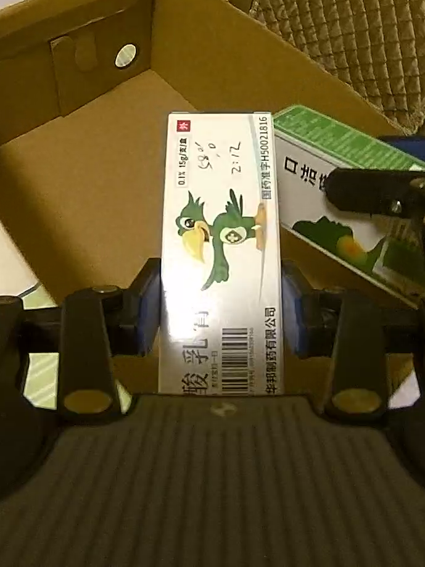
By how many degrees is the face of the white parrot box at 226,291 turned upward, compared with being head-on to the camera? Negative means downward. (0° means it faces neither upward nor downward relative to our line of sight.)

3

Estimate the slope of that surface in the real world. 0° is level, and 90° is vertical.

19 deg.

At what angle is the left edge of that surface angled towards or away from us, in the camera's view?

2 deg towards.

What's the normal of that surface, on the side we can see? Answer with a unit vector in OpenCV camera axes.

x=0.00, y=-0.07, z=-1.00

